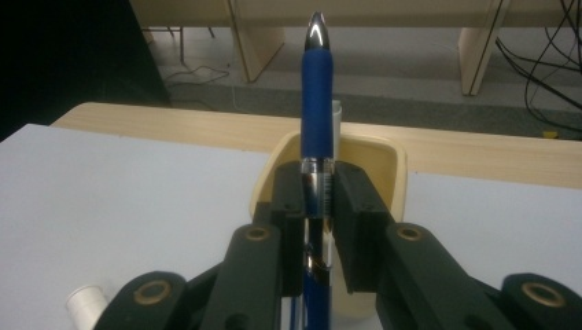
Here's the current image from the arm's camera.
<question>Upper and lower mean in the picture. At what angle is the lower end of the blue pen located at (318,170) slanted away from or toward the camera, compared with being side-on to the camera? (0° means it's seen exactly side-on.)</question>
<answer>Toward by 6 deg</answer>
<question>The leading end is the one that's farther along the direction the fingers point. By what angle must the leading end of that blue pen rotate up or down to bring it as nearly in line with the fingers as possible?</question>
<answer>Turn it down by 67 deg</answer>
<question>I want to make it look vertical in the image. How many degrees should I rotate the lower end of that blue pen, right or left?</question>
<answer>Turn it left by 1 deg</answer>
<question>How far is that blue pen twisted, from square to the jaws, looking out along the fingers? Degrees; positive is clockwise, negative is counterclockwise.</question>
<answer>0</answer>
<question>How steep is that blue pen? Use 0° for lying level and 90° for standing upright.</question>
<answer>39 deg</answer>
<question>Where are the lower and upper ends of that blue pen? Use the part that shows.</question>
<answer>(319,329) and (316,12)</answer>
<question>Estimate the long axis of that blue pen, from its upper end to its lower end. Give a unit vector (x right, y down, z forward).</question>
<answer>[0.00, 1.00, -0.10]</answer>
